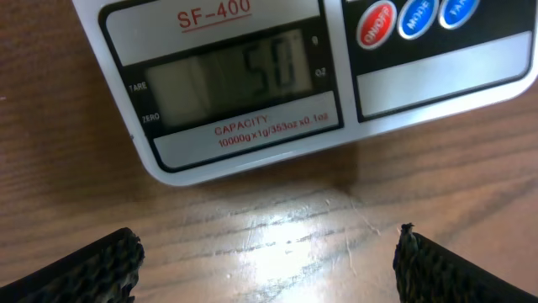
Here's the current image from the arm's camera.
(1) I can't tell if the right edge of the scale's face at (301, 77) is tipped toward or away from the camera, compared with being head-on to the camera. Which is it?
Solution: away from the camera
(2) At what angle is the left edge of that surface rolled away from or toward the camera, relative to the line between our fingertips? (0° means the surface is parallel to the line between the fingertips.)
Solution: toward the camera by 6 degrees
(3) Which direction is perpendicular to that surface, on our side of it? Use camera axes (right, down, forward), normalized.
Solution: (0.10, 0.32, -0.94)
